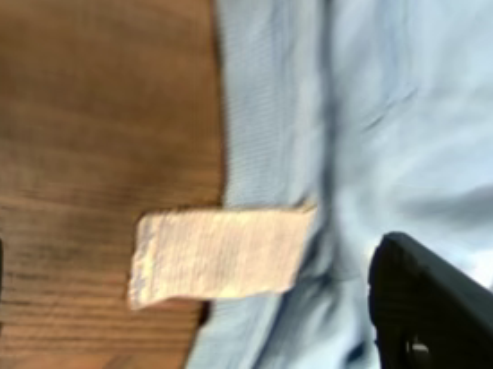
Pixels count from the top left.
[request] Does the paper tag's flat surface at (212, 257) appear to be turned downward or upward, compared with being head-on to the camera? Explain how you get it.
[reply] Normal (right, down, forward): x=0.45, y=0.52, z=-0.73
Result: Down
